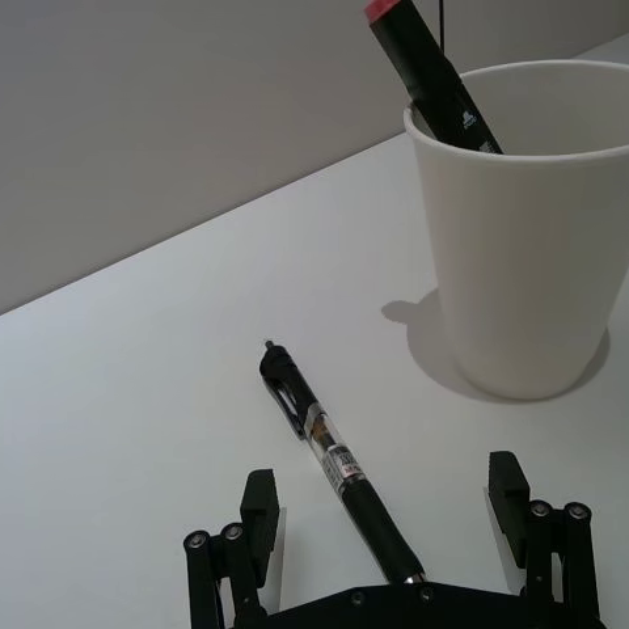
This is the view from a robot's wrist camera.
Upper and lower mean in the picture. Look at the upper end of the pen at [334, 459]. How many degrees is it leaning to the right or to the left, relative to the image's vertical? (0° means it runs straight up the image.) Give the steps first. Ends: upper [262, 344]; lower [415, 586]
Result: To the left by 32°
